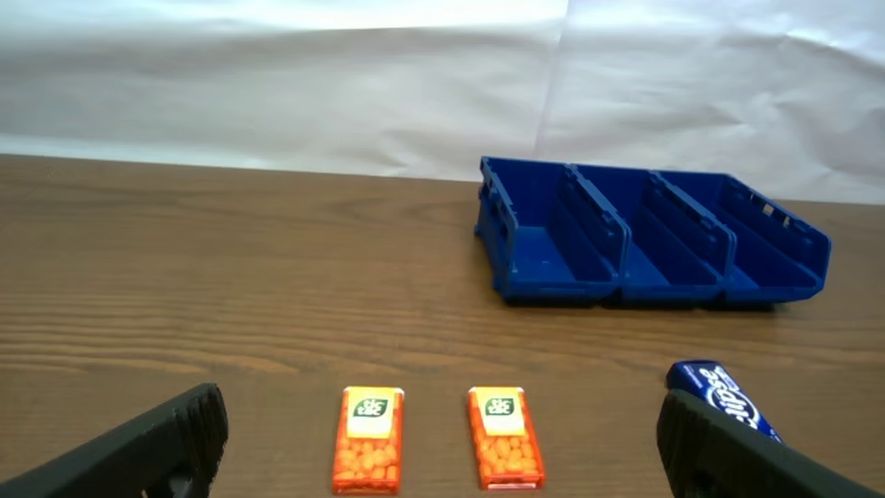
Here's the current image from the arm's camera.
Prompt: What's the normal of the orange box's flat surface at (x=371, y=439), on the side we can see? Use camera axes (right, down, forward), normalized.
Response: (0.10, -0.82, -0.56)

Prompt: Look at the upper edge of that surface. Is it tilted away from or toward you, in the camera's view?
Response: Away

